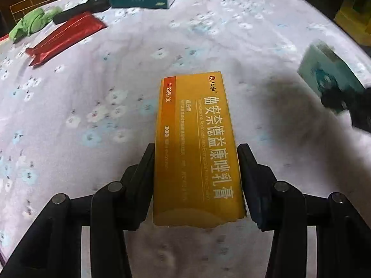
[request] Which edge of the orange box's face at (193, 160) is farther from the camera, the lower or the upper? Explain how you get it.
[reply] Normal (right, down, forward): (-0.11, -0.49, -0.87)
Result: upper
